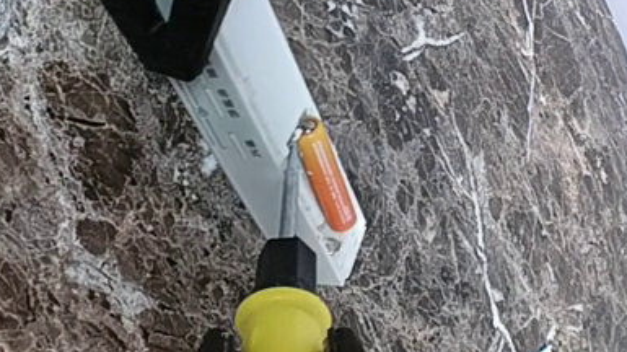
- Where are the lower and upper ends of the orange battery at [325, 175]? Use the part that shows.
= [347, 231] and [304, 119]
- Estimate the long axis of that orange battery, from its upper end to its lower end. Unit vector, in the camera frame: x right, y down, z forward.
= (0.30, 0.76, 0.58)
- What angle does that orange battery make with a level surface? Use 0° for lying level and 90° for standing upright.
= 25°.
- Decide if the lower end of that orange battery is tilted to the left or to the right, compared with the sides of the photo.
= To the right.
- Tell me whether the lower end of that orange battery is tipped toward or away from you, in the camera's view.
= Away from me.
